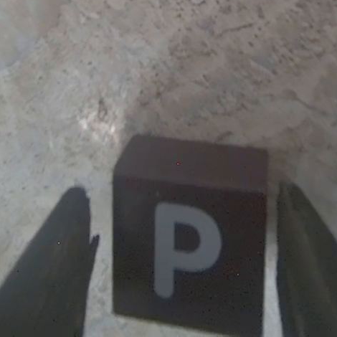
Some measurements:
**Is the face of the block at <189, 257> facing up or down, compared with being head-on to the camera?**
down

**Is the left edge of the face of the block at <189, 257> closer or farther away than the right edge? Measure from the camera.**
farther away

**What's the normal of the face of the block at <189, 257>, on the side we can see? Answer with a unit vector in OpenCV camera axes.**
[-0.20, 0.39, -0.90]

